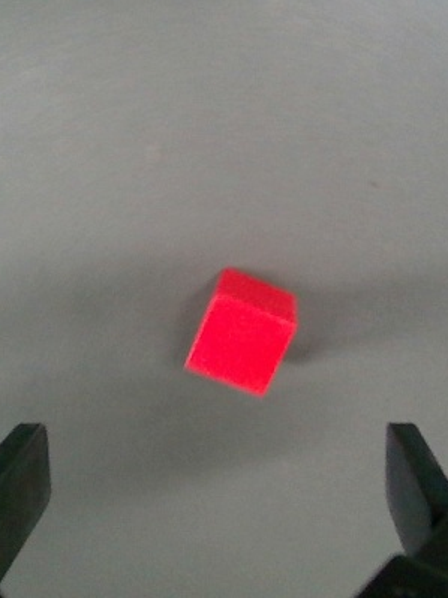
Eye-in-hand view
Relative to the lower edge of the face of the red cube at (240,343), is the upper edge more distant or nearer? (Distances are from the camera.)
nearer
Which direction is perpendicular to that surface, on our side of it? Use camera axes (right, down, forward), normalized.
[-0.09, 0.37, -0.92]
